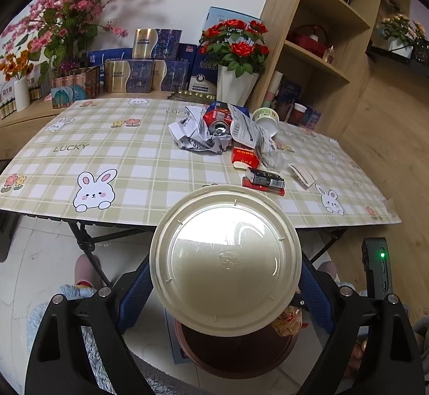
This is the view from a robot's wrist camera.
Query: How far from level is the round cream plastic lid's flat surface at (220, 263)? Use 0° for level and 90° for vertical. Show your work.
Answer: Normal (right, down, forward): (-0.05, -0.39, -0.92)
Up: (0.22, -0.70, -0.68)
Result: 27°
